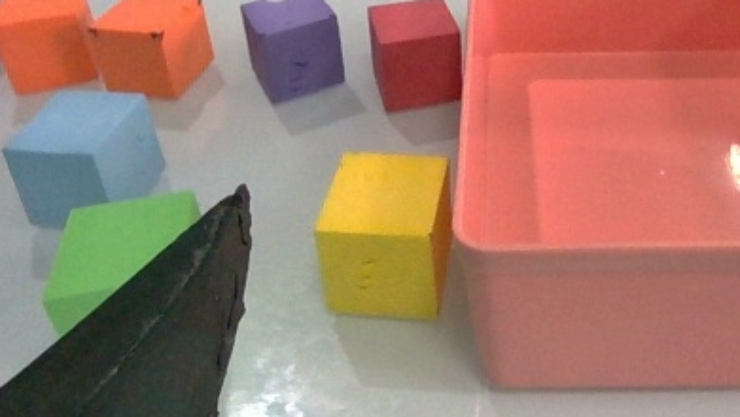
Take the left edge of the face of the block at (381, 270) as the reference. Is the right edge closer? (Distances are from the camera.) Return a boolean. true
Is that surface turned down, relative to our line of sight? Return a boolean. true
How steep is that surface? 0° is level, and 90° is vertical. 90 deg
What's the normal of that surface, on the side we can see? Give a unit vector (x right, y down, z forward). [-0.20, 0.68, -0.71]
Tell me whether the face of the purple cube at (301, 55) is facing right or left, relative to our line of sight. right
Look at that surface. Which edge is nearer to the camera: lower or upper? the upper edge
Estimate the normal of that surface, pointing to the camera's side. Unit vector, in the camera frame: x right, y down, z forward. [0.42, 0.61, -0.67]
